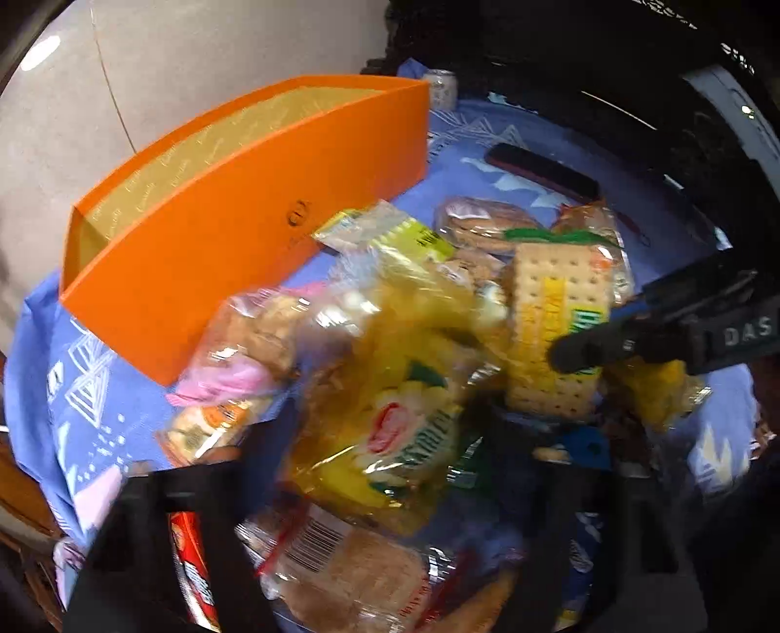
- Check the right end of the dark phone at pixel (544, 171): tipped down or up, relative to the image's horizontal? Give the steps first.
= Ends: right (599, 198); left (486, 150)
Result: down
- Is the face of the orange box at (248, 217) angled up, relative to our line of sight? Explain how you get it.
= Normal (right, down, forward): (0.77, 0.52, -0.36)
Result: no
